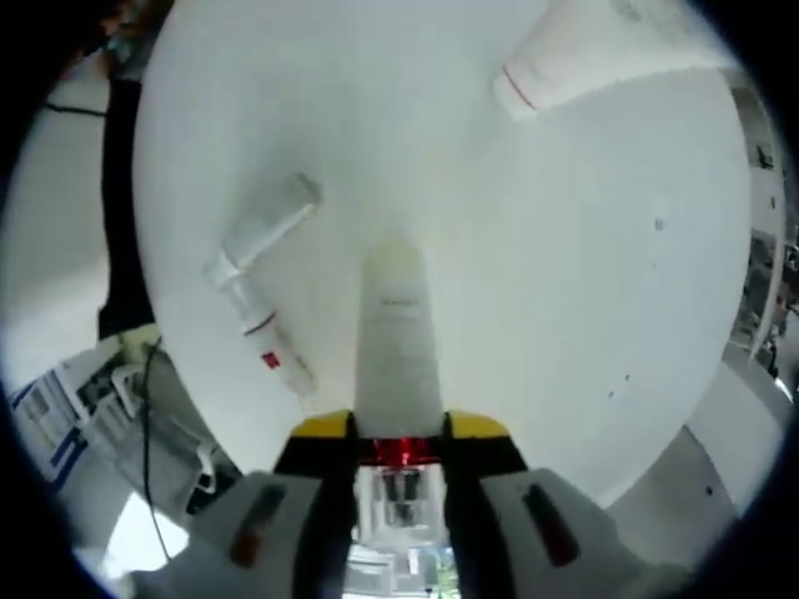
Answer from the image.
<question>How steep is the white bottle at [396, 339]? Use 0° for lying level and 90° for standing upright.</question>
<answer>62 degrees.</answer>
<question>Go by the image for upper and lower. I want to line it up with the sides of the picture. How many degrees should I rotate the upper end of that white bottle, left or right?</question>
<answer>Turn it right by 2 degrees.</answer>
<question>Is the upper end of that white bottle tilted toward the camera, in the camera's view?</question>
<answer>No.</answer>
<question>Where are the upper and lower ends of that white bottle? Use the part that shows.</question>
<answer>[393, 241] and [400, 437]</answer>
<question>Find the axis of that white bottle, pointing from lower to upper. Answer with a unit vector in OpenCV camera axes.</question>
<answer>[-0.04, -0.76, 0.65]</answer>
